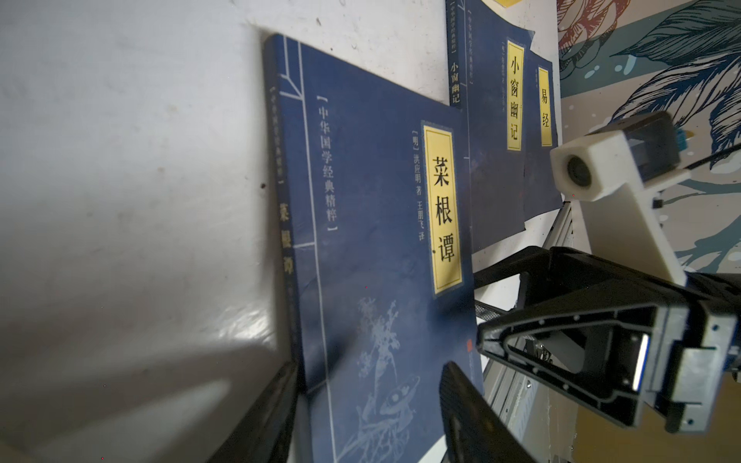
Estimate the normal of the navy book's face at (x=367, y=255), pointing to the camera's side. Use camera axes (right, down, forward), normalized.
x=0.69, y=0.01, z=-0.73
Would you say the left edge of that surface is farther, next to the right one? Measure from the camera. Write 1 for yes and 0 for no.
0
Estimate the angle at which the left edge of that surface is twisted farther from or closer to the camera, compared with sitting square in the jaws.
42 deg closer
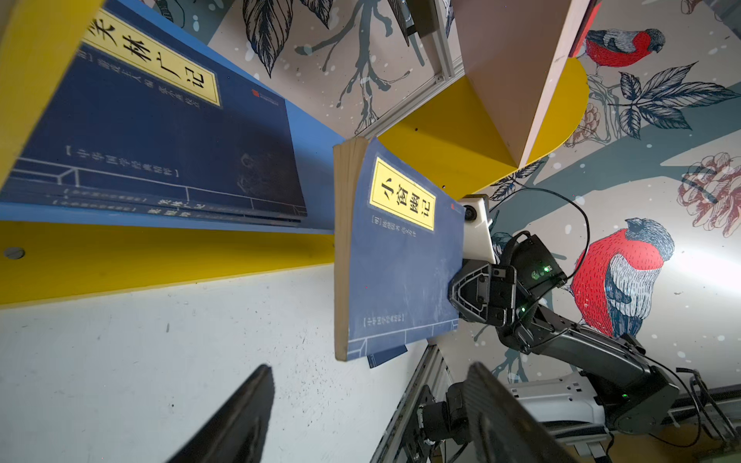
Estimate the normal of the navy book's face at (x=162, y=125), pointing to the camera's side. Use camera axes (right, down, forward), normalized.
x=0.84, y=-0.35, z=-0.41
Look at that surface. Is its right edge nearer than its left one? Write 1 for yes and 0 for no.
0
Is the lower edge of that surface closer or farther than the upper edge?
closer
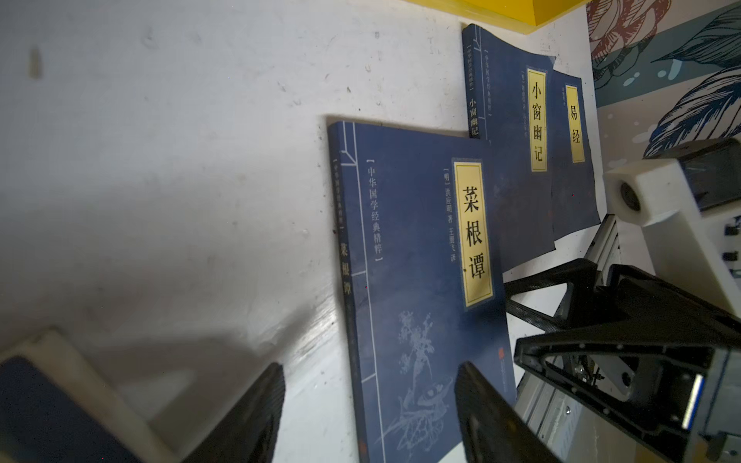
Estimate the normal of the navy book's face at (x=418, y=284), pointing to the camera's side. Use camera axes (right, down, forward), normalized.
x=0.58, y=-0.01, z=-0.81
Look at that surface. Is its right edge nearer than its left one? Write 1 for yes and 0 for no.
0
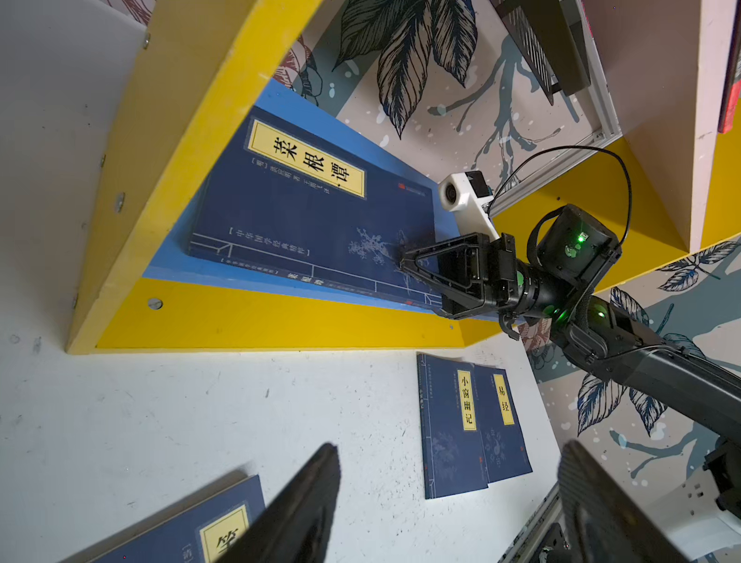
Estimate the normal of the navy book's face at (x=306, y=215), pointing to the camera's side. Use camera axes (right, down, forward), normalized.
x=0.58, y=-0.38, z=-0.72
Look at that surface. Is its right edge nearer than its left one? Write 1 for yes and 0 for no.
0
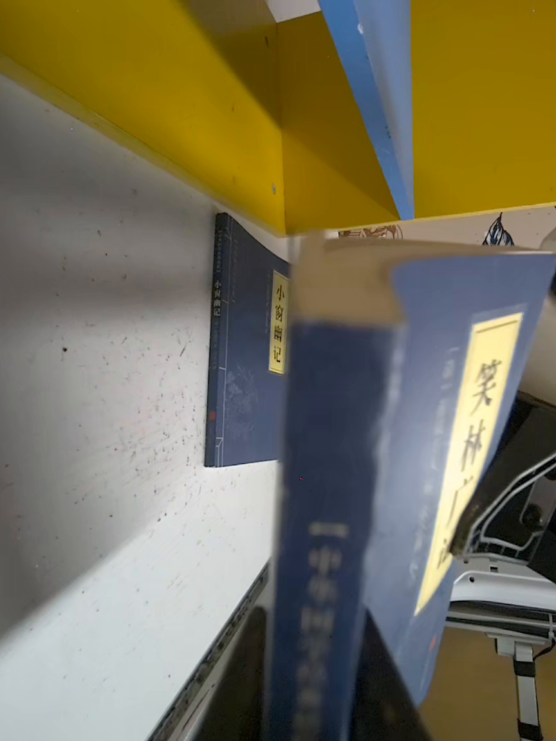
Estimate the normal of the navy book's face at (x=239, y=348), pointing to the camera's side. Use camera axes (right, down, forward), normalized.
x=0.91, y=-0.03, z=-0.42
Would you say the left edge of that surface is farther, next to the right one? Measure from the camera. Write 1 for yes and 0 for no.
0
